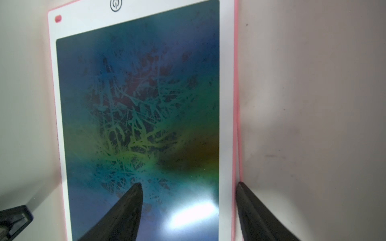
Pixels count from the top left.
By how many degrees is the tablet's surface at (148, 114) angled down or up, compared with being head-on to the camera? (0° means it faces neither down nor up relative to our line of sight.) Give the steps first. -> Normal (right, down, forward): (-0.25, 0.13, -0.96)
Result: down by 6 degrees
